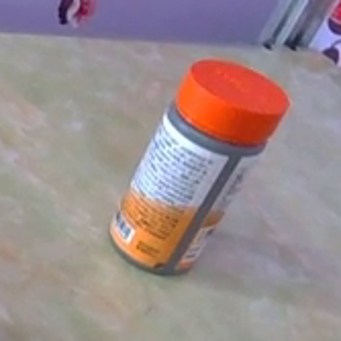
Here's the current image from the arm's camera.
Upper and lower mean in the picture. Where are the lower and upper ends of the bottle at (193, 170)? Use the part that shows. (143, 266) and (248, 67)
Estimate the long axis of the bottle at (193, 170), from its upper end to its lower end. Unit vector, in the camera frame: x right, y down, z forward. [-0.37, 0.81, 0.46]
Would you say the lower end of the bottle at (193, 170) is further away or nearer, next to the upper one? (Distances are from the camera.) further away
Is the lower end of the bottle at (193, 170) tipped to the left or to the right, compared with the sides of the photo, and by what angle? left by 28°
